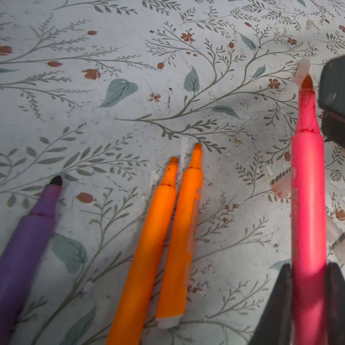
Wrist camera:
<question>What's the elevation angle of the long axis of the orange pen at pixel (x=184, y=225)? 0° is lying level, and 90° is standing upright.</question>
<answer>0°</answer>
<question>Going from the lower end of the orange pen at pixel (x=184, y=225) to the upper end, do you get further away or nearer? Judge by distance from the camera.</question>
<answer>further away</answer>
